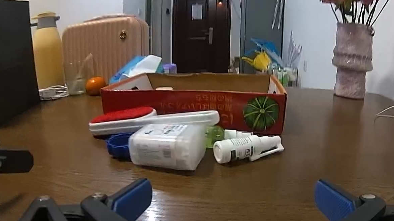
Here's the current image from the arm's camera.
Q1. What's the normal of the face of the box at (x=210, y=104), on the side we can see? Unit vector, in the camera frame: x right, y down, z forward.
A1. (-0.18, 0.31, -0.93)

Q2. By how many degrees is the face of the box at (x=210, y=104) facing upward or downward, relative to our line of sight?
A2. Down by 17 deg

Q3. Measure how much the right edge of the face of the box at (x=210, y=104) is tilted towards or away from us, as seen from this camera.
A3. Towards by 8 deg

